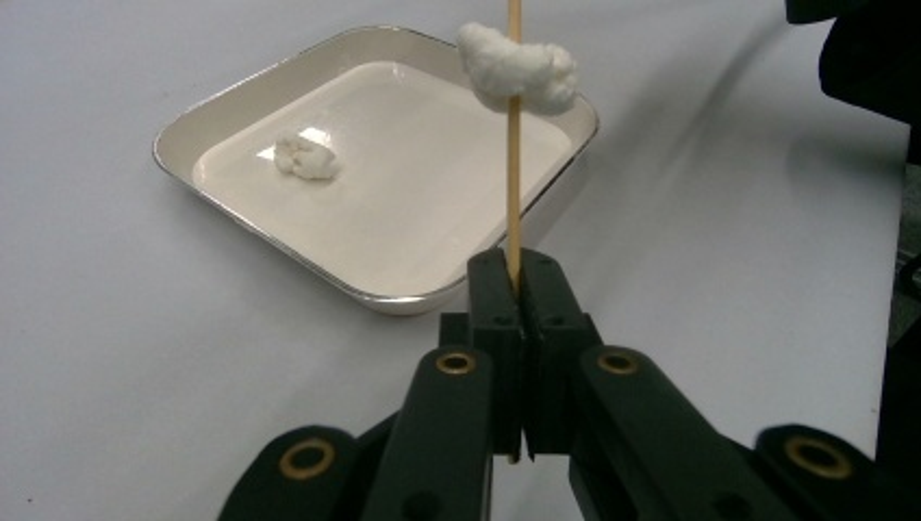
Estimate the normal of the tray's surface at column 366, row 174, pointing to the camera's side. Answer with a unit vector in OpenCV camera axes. [0.04, -0.63, -0.77]
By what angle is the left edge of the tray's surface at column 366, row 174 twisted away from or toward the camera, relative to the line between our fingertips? Toward by 2°
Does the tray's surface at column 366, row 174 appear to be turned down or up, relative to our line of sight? Up
